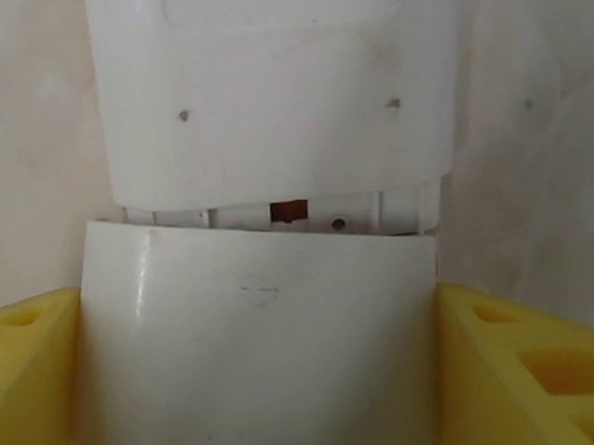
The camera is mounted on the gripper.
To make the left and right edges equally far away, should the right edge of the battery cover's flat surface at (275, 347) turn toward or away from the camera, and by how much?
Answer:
Turn it 5 deg toward the camera.
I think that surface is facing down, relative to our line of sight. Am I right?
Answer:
Yes.
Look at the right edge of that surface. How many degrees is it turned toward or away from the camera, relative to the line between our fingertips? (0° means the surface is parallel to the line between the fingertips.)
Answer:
2 deg away from the camera.
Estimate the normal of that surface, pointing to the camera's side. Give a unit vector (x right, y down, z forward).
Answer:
(0.11, 0.19, -0.98)
